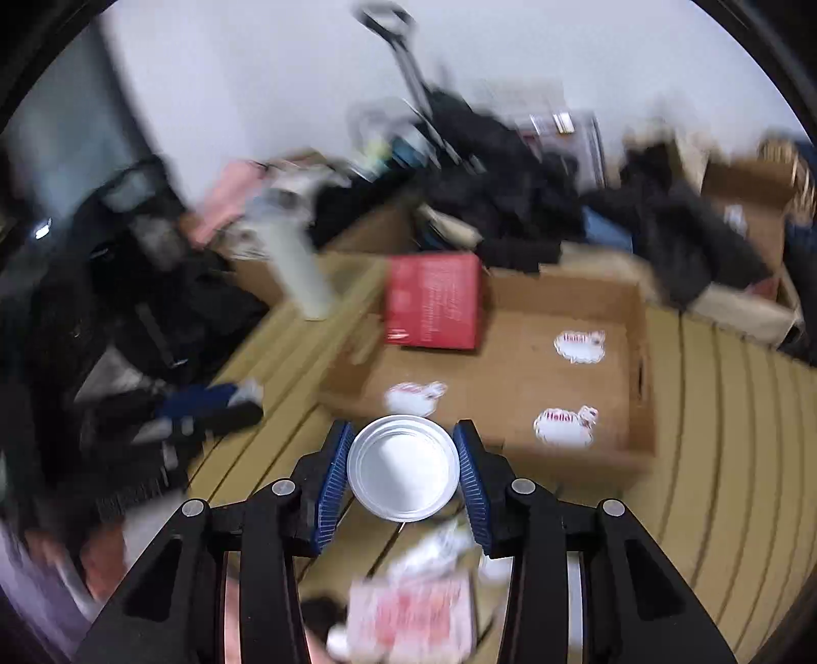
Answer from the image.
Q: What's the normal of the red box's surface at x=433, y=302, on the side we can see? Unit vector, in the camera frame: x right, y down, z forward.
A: (-0.41, 0.01, -0.91)
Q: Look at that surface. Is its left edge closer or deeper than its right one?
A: deeper
